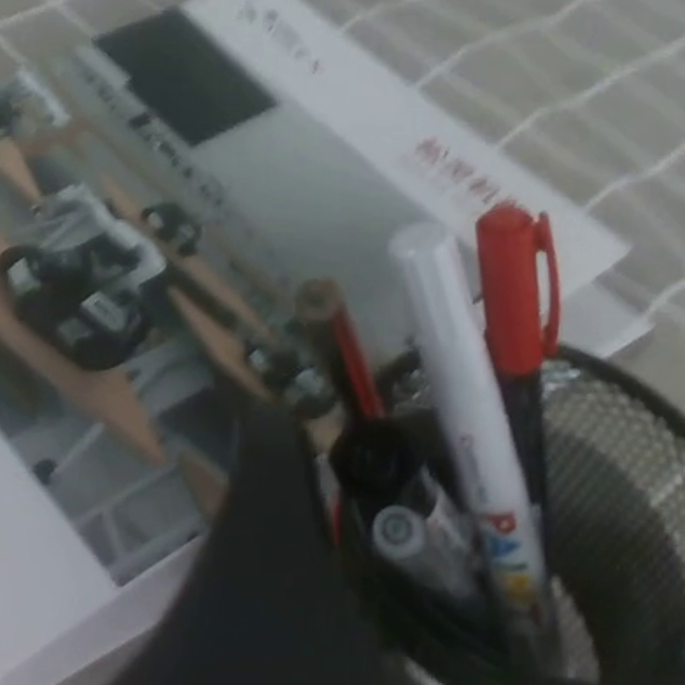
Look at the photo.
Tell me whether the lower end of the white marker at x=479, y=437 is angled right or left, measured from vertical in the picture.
right
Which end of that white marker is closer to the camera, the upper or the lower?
upper
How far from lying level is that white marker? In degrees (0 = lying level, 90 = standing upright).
45°
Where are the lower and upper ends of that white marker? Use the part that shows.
x=545, y=672 and x=419, y=223
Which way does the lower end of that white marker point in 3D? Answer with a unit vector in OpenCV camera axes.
x=0.26, y=0.94, z=0.23
